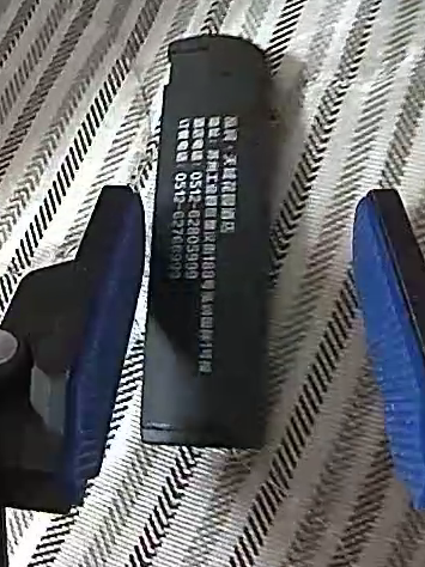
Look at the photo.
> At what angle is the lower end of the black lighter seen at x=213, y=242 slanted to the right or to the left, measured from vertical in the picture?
To the left by 4 degrees
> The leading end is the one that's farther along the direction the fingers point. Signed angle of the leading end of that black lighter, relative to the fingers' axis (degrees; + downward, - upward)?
-41
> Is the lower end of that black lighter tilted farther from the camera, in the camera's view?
Nope
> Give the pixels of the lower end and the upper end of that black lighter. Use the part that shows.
x=200, y=448 and x=227, y=36
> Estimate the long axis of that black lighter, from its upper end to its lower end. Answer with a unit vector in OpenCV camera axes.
(-0.06, 0.97, -0.23)
